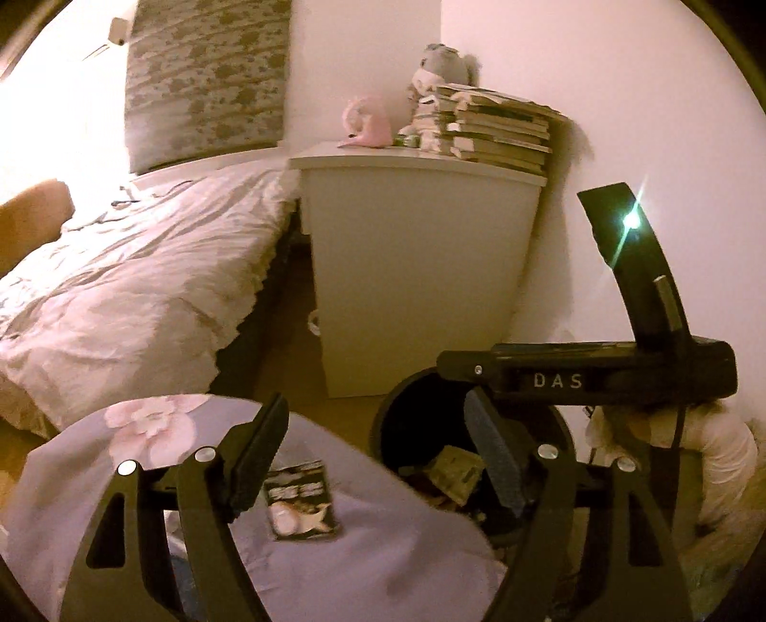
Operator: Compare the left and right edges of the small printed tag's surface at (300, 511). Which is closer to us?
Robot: Right
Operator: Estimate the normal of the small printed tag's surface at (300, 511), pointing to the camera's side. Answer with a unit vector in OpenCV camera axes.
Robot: (-0.08, -0.64, -0.77)
